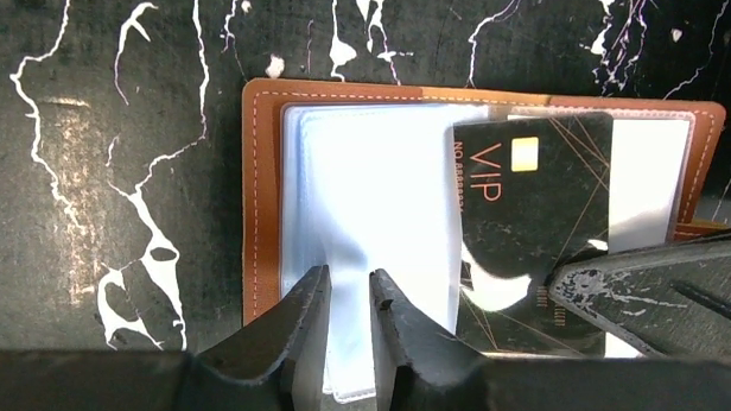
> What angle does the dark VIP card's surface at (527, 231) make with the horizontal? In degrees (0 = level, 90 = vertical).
19 deg
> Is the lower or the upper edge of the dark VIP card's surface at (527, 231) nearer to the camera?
upper
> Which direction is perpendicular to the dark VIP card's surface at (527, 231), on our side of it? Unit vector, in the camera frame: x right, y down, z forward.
[0.00, 0.25, -0.97]
